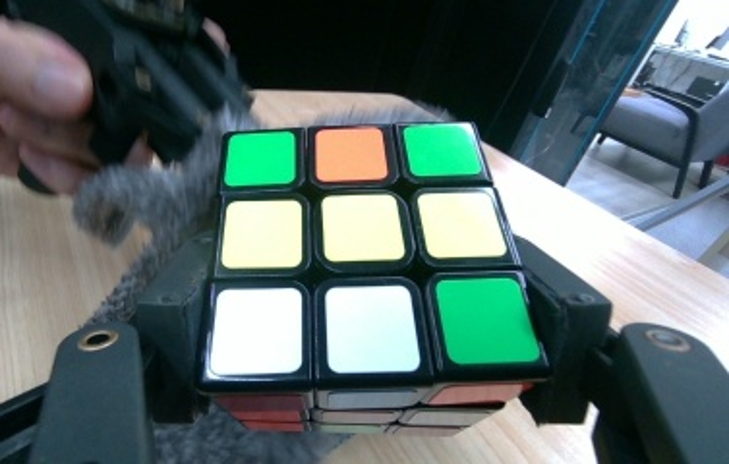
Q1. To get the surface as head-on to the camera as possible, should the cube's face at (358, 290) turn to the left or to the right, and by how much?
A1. turn it 3° left

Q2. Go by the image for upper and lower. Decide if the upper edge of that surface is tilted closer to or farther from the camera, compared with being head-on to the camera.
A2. farther

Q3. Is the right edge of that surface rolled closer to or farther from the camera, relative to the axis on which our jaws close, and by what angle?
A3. 3° closer

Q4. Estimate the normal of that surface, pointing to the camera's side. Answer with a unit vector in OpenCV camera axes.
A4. x=0.05, y=-0.49, z=-0.87

